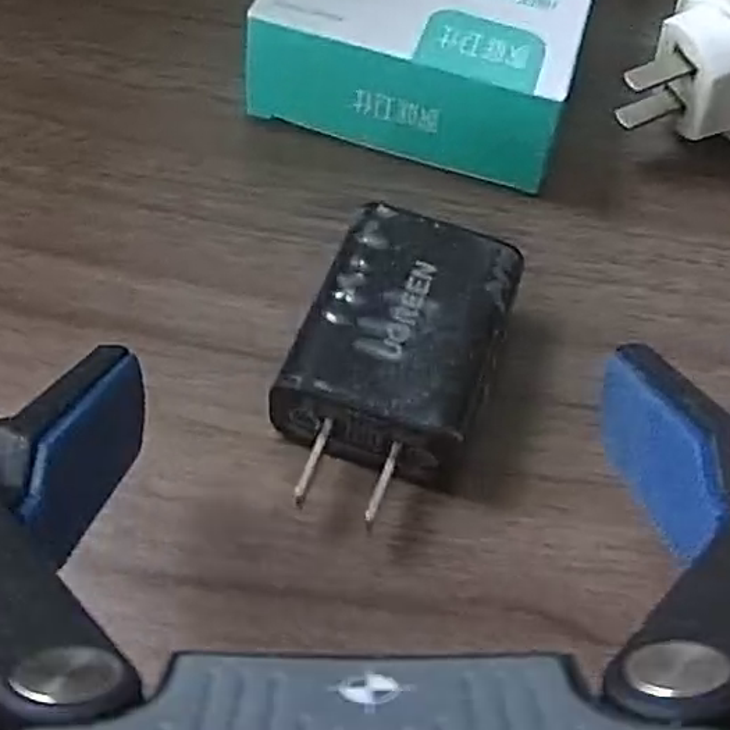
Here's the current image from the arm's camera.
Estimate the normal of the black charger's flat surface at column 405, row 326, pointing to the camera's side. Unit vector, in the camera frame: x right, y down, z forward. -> (0.06, -0.51, -0.86)
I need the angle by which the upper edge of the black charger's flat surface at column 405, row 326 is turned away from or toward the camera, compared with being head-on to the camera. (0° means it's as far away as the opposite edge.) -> 33 degrees away from the camera.
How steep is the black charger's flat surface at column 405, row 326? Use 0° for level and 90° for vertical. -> 1 degree.
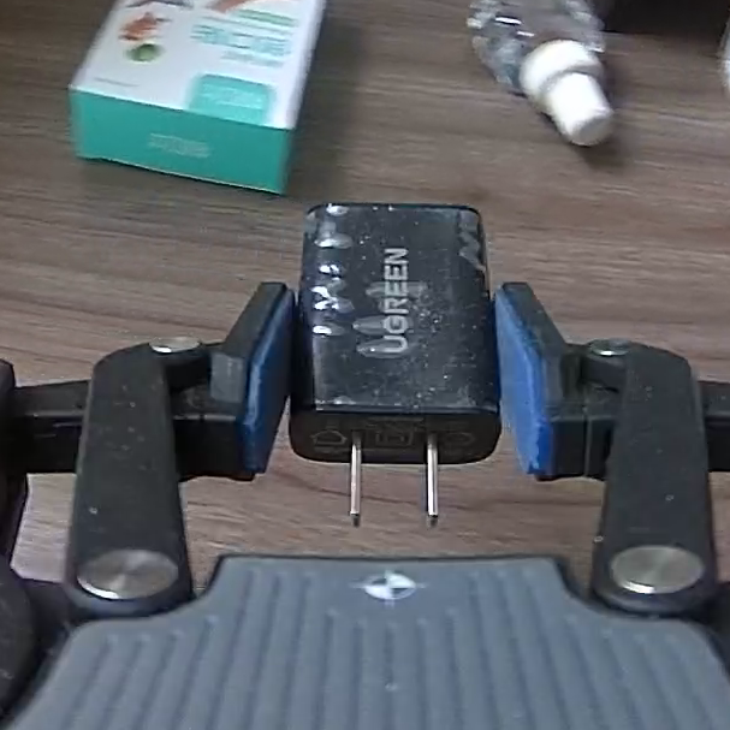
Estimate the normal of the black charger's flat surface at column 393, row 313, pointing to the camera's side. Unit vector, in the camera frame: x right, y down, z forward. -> (-0.02, -0.53, -0.85)
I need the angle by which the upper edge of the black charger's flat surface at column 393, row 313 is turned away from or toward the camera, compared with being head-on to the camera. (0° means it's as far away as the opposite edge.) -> 35 degrees away from the camera.
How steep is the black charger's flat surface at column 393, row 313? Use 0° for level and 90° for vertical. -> 9 degrees.
